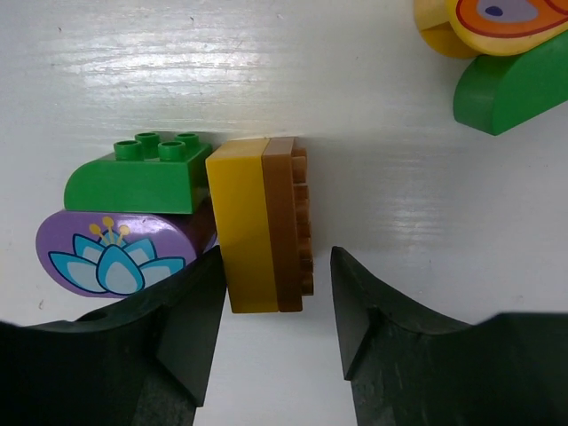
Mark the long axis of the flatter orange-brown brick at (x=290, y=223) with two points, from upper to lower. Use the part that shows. (x=283, y=137) and (x=296, y=311)
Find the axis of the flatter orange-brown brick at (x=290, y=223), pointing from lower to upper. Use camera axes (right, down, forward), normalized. x=-0.08, y=-0.93, z=-0.35
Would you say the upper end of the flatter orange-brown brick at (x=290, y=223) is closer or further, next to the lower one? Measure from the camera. closer
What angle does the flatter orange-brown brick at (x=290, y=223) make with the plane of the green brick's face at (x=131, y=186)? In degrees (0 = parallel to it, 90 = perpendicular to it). 2 degrees
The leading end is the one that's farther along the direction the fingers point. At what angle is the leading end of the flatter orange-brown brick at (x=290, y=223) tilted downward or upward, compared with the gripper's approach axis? upward by 60 degrees
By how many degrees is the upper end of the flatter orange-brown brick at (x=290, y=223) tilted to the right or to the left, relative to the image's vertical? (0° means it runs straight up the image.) to the left by 5 degrees
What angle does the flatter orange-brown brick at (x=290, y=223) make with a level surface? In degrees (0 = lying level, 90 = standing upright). 2 degrees
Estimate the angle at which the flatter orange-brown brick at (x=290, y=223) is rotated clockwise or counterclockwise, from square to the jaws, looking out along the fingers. counterclockwise by 5 degrees
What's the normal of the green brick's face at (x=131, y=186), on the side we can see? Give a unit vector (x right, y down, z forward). x=-0.09, y=0.32, z=-0.94
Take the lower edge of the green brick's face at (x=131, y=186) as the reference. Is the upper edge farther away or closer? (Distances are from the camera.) closer
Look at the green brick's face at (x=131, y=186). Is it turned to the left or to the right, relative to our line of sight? to the left
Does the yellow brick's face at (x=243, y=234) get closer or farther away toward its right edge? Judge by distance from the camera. closer
